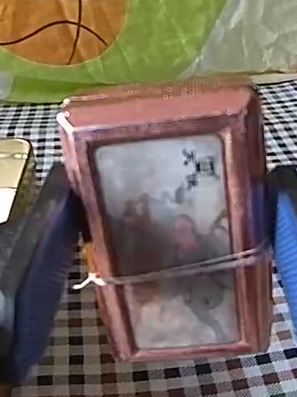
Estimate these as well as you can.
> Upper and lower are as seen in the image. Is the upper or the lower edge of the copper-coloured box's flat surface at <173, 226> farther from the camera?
lower
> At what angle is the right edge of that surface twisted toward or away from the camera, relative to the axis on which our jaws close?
1 degree away
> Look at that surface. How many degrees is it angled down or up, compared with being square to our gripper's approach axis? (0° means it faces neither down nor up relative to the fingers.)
6 degrees up
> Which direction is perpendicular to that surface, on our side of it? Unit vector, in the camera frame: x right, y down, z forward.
x=-0.02, y=0.44, z=-0.90
